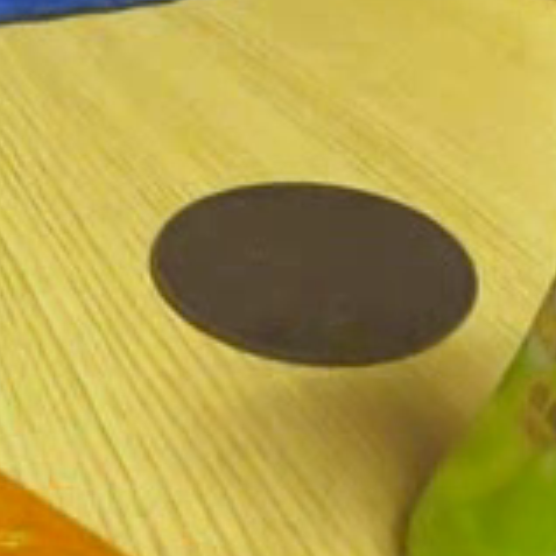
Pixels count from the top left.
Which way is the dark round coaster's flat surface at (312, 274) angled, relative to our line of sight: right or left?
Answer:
Right.
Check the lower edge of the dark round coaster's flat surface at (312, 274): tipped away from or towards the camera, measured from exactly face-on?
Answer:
Towards.
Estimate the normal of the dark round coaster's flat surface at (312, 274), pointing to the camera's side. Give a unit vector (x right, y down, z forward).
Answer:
x=0.12, y=-0.79, z=-0.60
